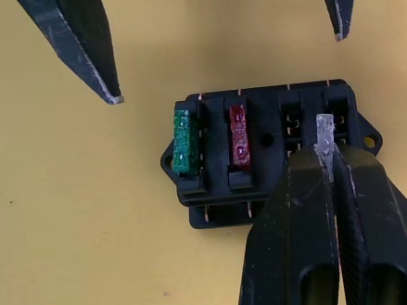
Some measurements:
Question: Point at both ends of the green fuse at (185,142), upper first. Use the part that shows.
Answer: (185,110) and (185,174)

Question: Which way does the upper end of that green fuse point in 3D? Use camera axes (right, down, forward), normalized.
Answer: x=-0.01, y=-0.98, z=0.21

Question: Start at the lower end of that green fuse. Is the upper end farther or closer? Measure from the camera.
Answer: Farther

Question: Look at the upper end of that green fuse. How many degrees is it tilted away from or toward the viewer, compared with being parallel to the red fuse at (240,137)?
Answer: 0 degrees

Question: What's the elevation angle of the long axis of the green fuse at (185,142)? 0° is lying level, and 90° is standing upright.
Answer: 1 degree

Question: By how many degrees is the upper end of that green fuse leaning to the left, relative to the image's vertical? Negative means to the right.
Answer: 0

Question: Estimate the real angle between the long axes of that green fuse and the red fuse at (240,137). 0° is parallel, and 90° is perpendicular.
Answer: 2 degrees

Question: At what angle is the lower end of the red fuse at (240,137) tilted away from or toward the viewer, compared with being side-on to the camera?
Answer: Toward by 14 degrees

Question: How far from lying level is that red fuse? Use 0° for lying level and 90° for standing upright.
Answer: 0 degrees

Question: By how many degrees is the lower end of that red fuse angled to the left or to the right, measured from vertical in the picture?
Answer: Right by 4 degrees

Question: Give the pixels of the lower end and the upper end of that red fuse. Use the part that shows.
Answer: (242,170) and (237,105)

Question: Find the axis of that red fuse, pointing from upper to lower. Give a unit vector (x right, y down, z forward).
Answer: x=0.05, y=0.98, z=-0.20

